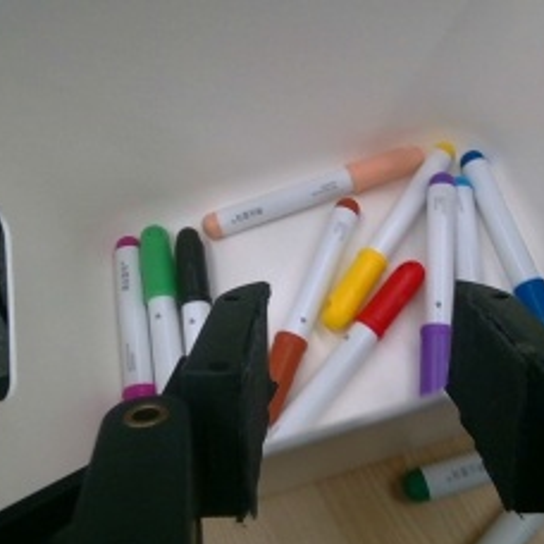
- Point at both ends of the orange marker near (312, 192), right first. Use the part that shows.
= (423, 154) and (203, 230)
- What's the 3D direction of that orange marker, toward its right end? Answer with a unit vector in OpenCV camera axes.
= [0.94, -0.34, 0.02]
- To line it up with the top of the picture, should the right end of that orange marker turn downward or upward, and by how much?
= turn it down by 19°
